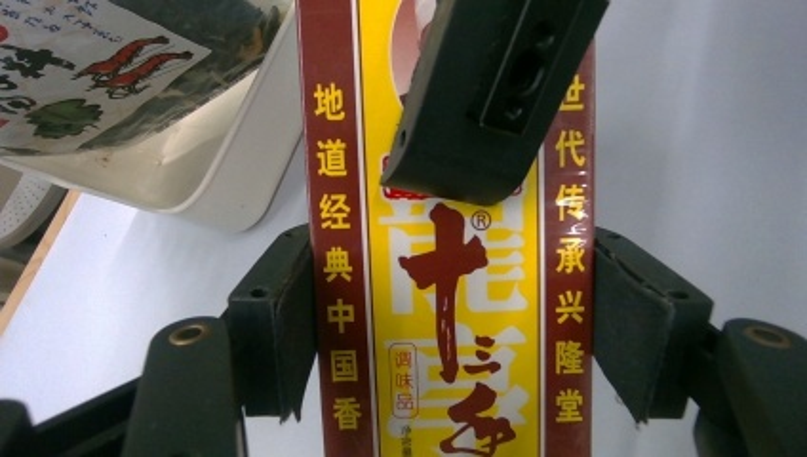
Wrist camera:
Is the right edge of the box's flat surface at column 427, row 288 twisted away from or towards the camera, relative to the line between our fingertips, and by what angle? 0°.
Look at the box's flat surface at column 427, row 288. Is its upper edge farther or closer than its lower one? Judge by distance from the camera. Closer.
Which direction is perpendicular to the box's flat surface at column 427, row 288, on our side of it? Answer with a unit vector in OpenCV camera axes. [-0.01, 0.08, -1.00]
